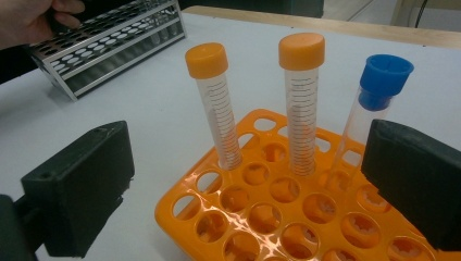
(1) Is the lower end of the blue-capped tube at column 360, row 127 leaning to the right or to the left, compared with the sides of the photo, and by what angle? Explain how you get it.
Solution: Ends: lower column 332, row 190; upper column 392, row 55
Result: 24° left
